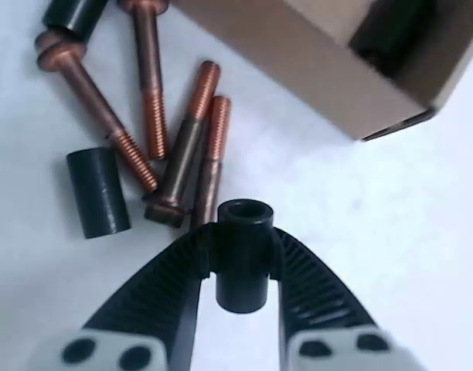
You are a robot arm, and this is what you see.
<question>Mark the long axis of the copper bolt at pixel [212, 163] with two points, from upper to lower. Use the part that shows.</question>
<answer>[223, 96] and [201, 230]</answer>
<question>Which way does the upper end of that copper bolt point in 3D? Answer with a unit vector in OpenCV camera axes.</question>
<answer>[0.15, -0.98, 0.15]</answer>
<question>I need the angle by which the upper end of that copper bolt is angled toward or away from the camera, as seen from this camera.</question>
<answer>12 degrees away</answer>
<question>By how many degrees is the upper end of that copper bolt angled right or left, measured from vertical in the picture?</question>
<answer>10 degrees right</answer>
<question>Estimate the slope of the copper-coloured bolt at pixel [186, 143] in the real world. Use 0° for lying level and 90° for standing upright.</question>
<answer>7 degrees</answer>
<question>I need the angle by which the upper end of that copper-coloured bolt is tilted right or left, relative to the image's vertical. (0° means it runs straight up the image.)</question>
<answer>18 degrees right</answer>
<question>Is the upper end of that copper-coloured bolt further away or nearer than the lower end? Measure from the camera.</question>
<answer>Further away</answer>
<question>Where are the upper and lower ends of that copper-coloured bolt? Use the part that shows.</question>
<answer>[212, 62] and [160, 222]</answer>
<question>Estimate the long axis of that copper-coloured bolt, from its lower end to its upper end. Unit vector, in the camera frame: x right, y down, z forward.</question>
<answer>[0.27, -0.94, 0.19]</answer>
